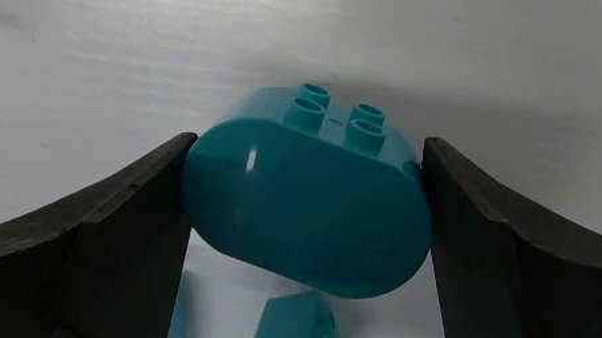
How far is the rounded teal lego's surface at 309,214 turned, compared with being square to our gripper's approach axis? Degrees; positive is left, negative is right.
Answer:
5
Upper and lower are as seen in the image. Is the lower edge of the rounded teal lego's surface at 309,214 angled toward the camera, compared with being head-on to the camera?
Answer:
no
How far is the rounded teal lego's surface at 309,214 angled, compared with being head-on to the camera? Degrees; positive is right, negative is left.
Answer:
-8
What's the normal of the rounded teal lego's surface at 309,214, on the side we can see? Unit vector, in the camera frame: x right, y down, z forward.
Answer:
(-0.13, 0.43, -0.89)
